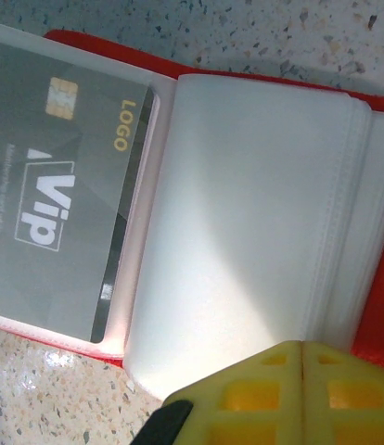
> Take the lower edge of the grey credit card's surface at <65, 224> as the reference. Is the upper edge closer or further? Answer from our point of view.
closer
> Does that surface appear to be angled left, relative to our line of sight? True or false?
true
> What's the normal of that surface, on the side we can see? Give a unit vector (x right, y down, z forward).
[-0.26, 0.17, -0.95]
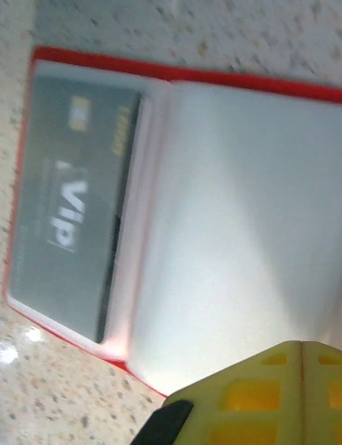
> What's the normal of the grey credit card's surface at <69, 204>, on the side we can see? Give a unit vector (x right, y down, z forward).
[-0.66, 0.03, -0.75]
